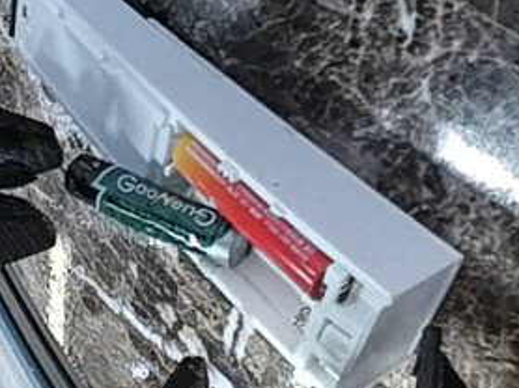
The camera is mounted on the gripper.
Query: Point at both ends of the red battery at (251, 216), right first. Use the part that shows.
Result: (330, 286) and (174, 144)
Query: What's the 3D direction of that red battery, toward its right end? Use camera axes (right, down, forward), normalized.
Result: [0.63, 0.56, -0.54]
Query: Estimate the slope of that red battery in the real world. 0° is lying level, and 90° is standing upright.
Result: 1 degree
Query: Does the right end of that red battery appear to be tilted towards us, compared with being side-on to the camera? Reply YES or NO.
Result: YES
